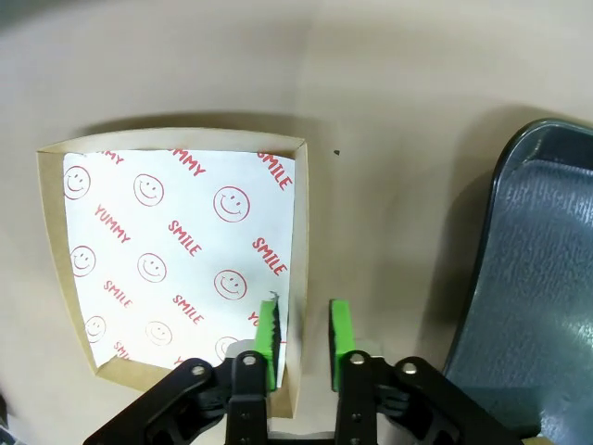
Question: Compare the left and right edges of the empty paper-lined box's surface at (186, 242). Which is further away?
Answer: left

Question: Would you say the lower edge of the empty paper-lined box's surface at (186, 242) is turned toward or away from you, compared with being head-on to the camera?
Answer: away

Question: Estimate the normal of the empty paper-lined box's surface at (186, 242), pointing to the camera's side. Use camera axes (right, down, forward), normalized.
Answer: [-0.09, 0.34, -0.94]

